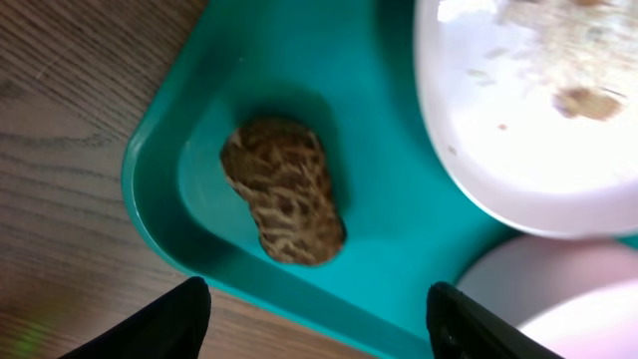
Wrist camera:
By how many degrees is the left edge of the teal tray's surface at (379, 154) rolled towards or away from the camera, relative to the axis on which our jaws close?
6 deg towards
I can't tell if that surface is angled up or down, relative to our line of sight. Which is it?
down
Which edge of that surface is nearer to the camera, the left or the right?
left
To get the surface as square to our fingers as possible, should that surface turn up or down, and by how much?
turn it 4 deg up
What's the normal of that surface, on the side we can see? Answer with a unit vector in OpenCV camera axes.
[0.10, 0.49, -0.87]
